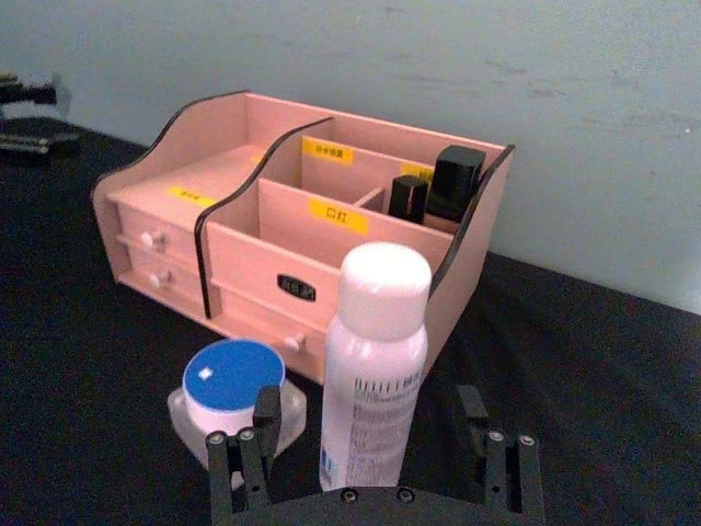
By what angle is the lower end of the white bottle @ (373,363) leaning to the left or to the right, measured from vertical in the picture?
left by 7 degrees
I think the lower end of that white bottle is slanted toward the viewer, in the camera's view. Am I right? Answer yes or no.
no
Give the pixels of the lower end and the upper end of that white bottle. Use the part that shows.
(356,496) and (388,243)
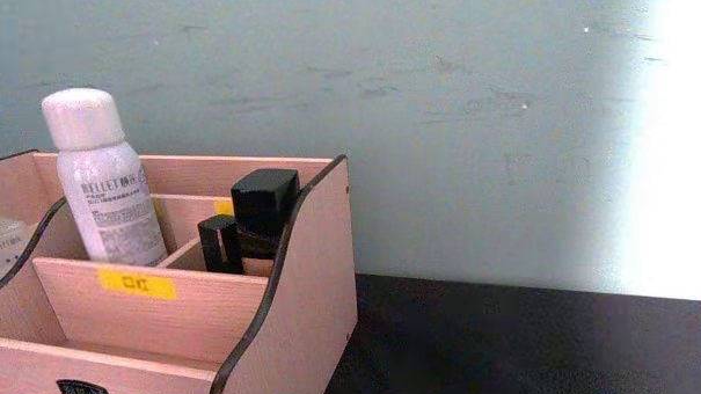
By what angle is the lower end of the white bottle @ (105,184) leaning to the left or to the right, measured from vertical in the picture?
right by 20 degrees
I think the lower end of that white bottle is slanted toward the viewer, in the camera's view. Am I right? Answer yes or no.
no
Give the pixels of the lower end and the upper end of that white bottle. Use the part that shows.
(135,270) and (70,88)
